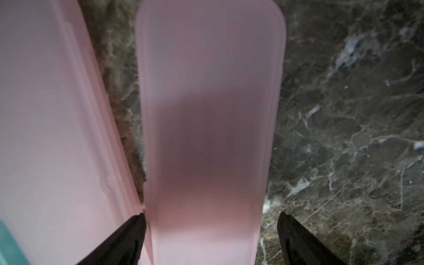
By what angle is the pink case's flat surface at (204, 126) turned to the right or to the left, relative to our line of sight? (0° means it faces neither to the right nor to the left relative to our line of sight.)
right by 1 deg
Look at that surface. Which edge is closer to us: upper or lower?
upper
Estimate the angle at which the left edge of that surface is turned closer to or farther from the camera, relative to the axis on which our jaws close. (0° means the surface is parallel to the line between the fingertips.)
closer by 4 deg
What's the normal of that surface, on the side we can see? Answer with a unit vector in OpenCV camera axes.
[0.07, 0.25, -0.97]
